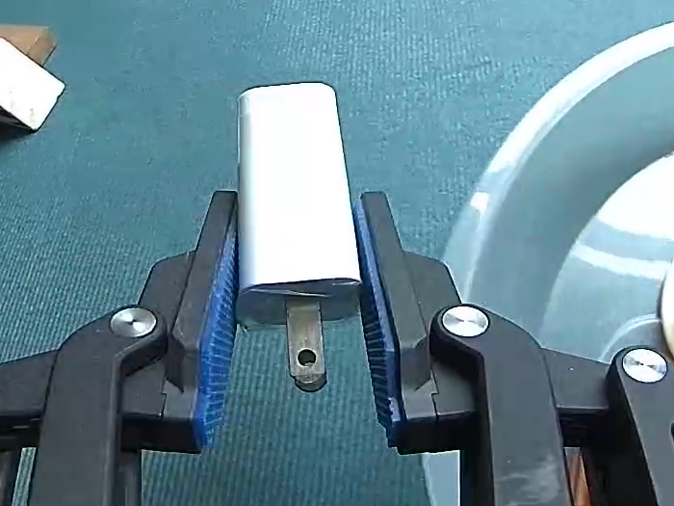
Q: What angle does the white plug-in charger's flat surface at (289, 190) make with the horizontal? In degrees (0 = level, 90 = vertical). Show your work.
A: Normal (right, down, forward): (-0.03, -0.46, -0.89)
Up: (-0.18, -0.43, -0.88)
Result: 9 deg.
